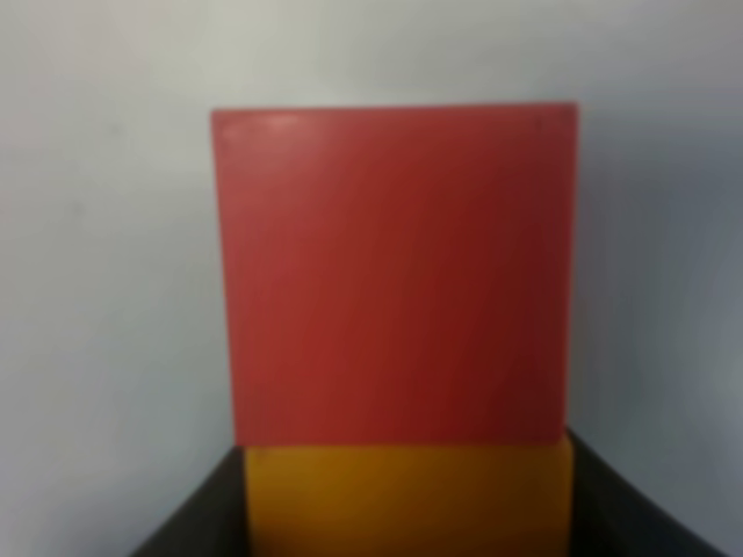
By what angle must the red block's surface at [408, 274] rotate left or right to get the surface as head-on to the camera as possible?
turn it left by 3°
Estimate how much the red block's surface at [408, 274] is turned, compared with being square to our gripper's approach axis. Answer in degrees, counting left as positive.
2
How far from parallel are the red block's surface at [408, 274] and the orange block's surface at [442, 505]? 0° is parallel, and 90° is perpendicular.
4°
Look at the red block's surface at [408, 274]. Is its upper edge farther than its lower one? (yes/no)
no
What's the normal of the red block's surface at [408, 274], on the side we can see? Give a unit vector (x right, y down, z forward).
x=0.00, y=0.19, z=-0.98
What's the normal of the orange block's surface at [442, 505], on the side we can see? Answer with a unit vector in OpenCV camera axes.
x=0.00, y=0.25, z=-0.97
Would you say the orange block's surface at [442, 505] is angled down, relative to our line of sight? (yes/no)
yes
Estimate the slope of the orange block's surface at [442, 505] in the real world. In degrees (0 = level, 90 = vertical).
2°
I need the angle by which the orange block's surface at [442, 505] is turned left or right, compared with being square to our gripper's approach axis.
left by 2°
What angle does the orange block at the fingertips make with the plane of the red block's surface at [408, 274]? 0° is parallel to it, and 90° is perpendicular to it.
1°
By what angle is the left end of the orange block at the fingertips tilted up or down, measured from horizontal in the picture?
down by 1°
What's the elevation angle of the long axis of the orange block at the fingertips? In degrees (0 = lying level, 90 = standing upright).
1°
